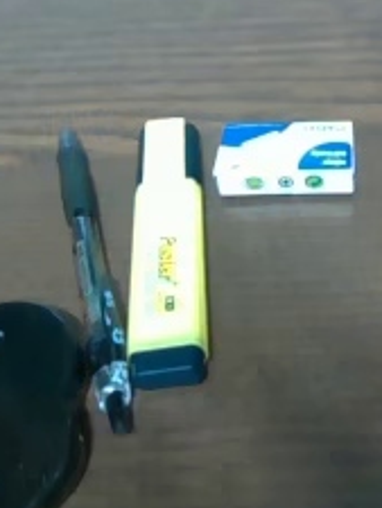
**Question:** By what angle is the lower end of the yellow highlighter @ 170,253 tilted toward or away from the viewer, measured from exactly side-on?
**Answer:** 40° toward the viewer

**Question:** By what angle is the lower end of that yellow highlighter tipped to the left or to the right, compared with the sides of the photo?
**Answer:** 0°

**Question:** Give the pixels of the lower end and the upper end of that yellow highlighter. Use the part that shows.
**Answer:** 169,388 and 171,117

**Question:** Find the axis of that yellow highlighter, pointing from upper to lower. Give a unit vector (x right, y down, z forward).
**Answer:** [0.01, 0.78, -0.62]

